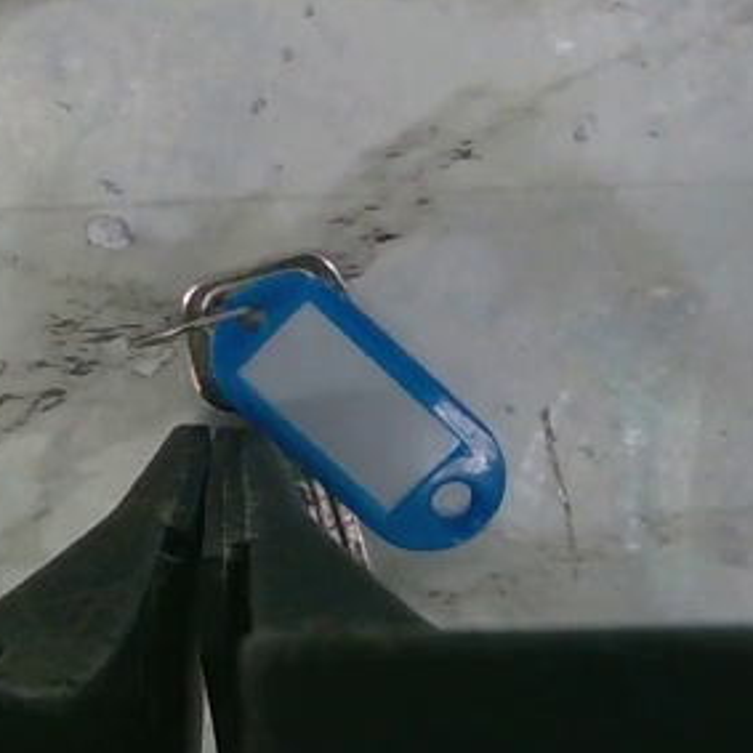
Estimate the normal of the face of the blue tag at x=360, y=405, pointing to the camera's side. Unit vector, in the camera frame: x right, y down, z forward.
[0.04, 0.25, -0.97]
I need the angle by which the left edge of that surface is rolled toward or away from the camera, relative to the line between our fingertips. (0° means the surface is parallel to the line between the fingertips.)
Away by 5 deg.
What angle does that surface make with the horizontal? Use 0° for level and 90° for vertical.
2 deg.
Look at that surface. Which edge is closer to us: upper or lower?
Upper.
